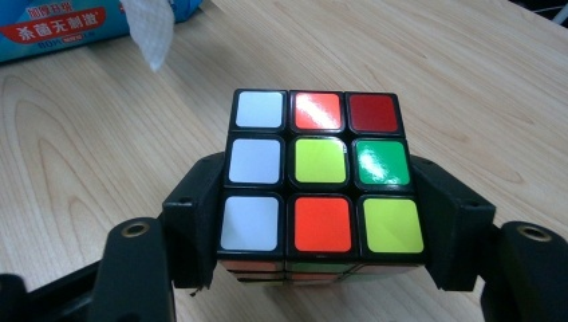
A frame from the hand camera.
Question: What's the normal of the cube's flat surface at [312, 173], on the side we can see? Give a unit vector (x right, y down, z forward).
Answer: [0.04, -0.45, -0.89]

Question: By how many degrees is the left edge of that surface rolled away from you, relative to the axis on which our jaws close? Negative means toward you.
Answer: -2

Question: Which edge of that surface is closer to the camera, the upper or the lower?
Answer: the lower edge

